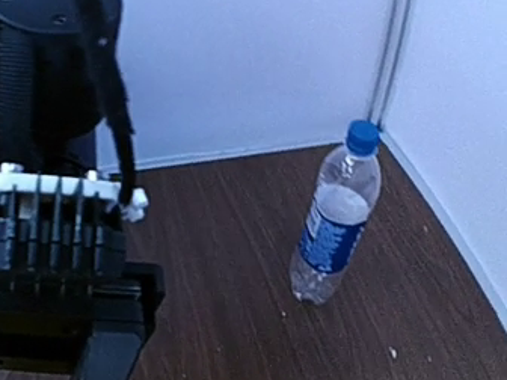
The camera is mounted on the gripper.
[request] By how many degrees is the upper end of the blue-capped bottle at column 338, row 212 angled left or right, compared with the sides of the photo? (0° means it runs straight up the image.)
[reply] 19° right
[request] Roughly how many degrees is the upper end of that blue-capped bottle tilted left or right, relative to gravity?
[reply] 1° left
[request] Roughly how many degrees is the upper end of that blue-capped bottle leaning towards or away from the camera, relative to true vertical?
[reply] 4° away from the camera
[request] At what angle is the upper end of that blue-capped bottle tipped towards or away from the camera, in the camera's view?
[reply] 40° towards the camera
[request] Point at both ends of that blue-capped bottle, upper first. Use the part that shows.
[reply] column 366, row 121 and column 304, row 302
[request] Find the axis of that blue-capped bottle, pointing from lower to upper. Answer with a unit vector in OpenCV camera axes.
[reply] x=0.15, y=-0.76, z=-0.63
